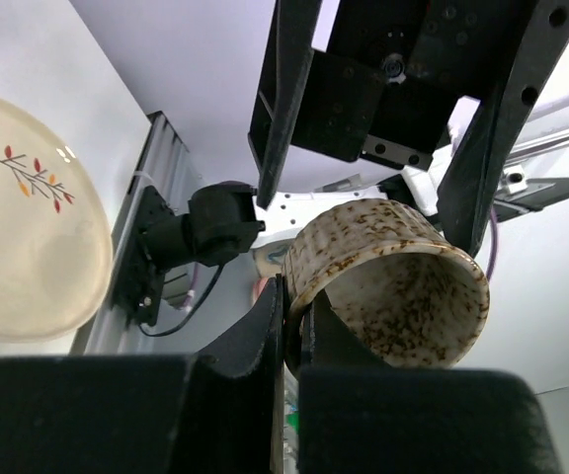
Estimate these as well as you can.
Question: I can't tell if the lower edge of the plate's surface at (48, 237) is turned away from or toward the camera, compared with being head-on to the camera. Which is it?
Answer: Toward

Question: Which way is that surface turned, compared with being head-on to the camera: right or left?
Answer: Right

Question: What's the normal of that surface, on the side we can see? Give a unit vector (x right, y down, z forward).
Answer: x=0.94, y=-0.27, z=-0.21

